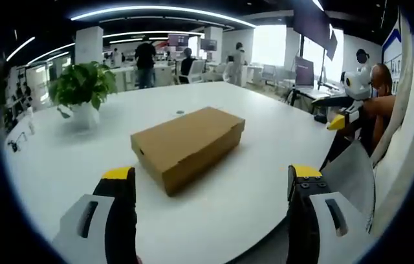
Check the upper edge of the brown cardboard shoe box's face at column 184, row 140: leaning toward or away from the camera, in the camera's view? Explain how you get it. Normal (right, down, forward): (0.04, -0.84, -0.54)
Result: away from the camera
